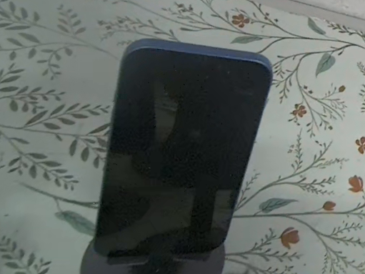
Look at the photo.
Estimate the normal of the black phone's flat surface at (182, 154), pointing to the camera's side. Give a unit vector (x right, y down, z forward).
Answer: (-0.05, 0.67, -0.74)
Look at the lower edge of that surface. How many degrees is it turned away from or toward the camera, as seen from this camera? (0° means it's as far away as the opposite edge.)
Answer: away from the camera by 43 deg
